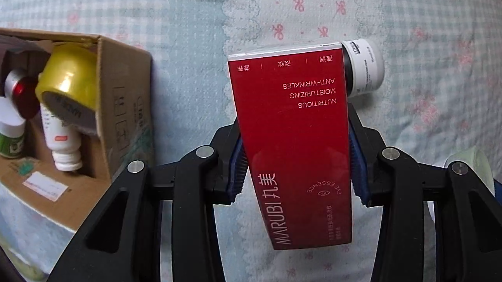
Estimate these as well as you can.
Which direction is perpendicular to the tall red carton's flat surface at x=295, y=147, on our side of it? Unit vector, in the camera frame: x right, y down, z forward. [-0.18, 0.44, -0.88]
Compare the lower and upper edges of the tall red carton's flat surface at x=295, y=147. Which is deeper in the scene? lower
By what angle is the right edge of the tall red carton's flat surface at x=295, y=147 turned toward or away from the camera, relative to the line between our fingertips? 0°
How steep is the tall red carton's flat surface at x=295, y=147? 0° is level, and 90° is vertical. 15°
